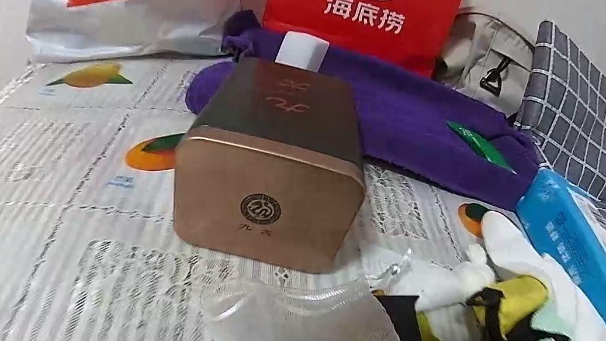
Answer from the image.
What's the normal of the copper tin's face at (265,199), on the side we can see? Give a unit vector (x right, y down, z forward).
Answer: (-0.05, 0.51, -0.86)
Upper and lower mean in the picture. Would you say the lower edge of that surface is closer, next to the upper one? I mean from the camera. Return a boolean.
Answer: false
